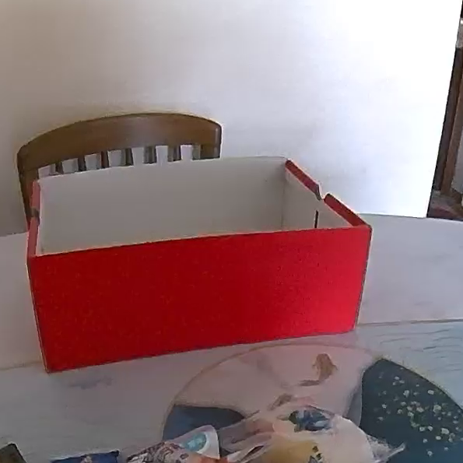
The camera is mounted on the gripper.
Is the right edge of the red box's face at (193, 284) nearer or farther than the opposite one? Farther
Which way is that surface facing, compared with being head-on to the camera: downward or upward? Down
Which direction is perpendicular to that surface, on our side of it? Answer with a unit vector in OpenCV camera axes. (0.26, 0.42, -0.87)
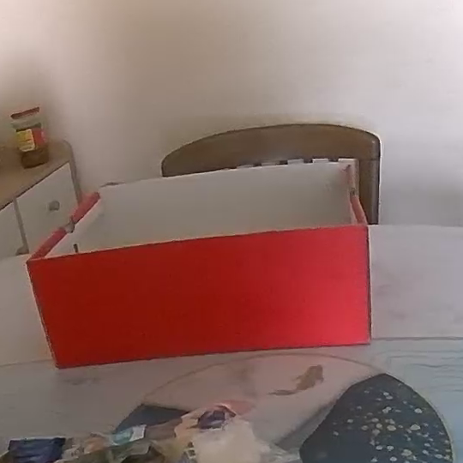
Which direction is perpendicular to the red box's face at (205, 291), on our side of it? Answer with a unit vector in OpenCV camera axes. (-0.10, 0.38, -0.92)
